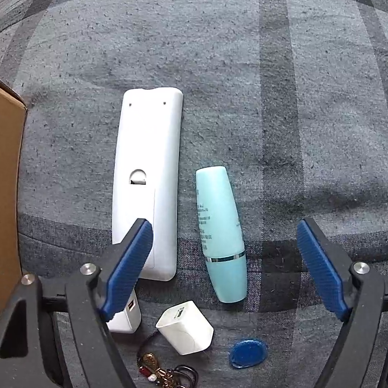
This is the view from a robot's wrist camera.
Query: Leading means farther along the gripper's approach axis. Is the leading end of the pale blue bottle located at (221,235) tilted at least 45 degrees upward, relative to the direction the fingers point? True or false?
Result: True.
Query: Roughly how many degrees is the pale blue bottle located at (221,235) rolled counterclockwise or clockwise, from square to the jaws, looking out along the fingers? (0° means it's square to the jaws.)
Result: 12 degrees CCW.
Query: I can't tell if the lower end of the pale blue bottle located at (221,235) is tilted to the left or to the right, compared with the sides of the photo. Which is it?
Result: Right.
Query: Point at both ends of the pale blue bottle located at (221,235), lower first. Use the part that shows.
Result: (234,303) and (208,167)
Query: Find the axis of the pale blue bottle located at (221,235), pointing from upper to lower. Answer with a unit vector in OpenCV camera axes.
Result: (0.16, 0.98, -0.07)
